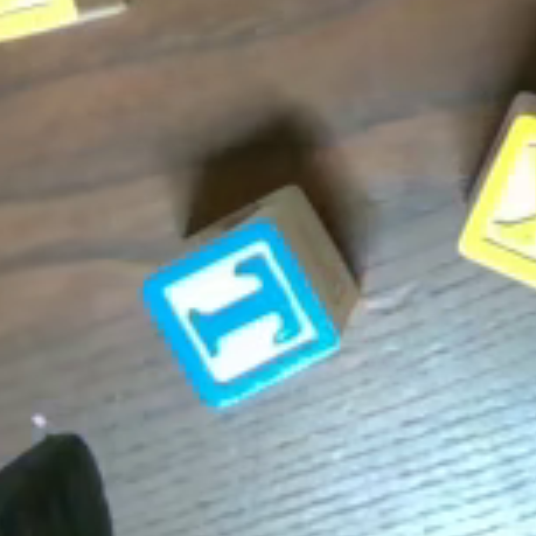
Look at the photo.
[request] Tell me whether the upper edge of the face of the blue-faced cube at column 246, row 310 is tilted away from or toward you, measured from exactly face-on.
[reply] toward me
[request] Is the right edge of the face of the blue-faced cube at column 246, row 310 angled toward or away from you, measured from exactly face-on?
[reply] toward me
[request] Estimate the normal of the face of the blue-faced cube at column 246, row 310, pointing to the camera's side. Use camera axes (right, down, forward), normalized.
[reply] (-0.23, 0.26, -0.94)
